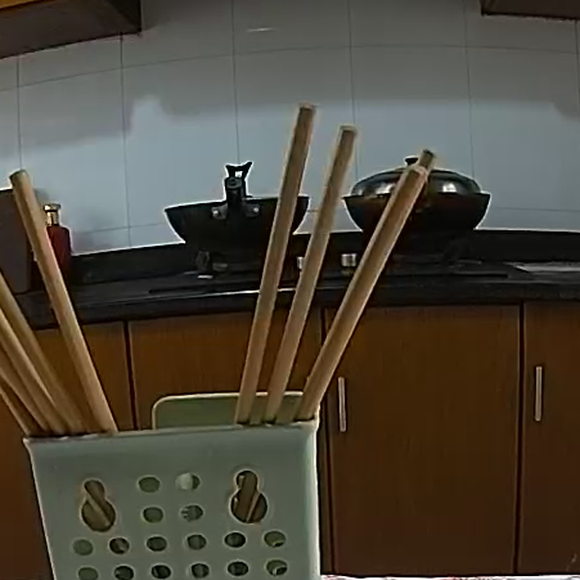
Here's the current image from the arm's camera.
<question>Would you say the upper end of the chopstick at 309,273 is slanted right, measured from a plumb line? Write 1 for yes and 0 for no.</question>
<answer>1</answer>
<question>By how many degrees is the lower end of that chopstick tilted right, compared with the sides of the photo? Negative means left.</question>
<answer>-16</answer>
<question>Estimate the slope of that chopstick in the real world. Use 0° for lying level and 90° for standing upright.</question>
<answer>65 deg</answer>
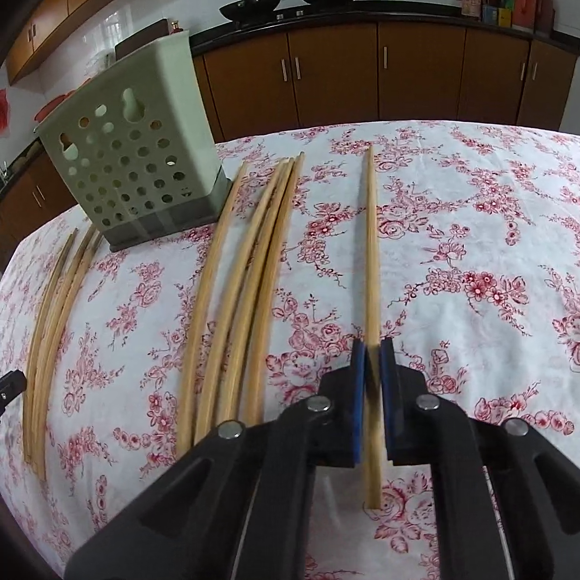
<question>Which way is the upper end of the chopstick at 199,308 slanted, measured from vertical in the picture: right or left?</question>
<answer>right</answer>
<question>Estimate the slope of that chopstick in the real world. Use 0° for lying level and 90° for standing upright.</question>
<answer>0 deg</answer>
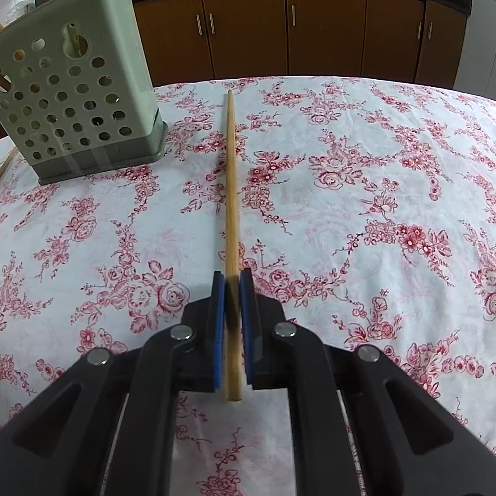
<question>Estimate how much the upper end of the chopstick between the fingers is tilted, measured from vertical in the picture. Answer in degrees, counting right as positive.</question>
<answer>-1</answer>
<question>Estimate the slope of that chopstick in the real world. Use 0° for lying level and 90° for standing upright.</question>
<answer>0 deg</answer>
